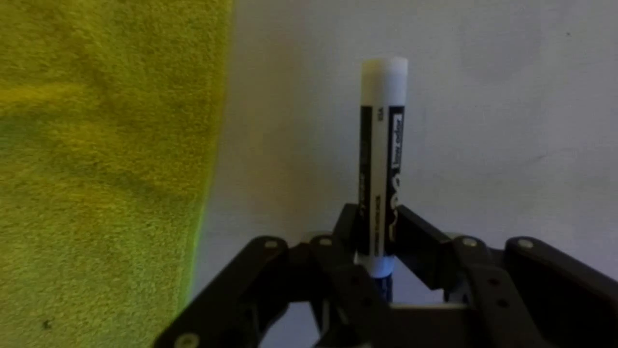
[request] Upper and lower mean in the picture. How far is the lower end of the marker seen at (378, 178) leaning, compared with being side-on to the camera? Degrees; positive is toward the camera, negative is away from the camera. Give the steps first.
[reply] Ends: lower (373, 299); upper (383, 58)
Axis, upper to lower (right, down, forward): x=0.01, y=0.97, z=0.25
Result: -17
